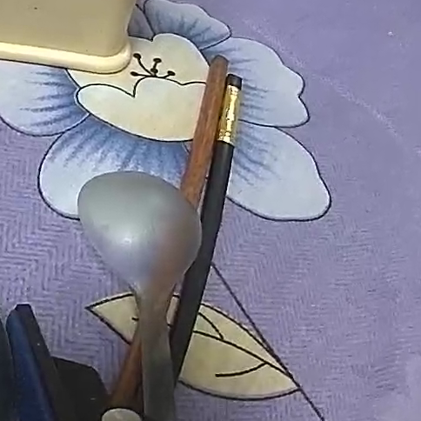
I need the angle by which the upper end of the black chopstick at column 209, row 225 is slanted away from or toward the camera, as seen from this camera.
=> 42 deg away from the camera
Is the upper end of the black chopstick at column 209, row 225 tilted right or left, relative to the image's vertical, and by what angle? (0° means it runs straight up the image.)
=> 12 deg right
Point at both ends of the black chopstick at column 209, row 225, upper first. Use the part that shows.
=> column 234, row 75 and column 170, row 371
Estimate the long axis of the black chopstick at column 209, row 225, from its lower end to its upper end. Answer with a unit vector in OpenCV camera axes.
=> (0.16, -0.75, 0.65)
